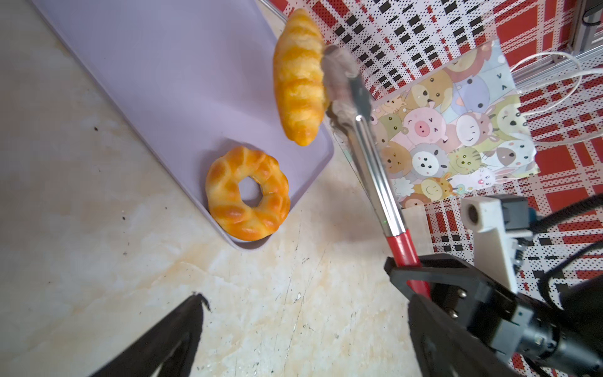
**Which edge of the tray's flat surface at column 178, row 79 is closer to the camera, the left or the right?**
the left edge

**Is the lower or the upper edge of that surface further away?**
the upper edge

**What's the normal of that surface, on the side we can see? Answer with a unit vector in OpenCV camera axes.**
(0.68, -0.25, -0.69)

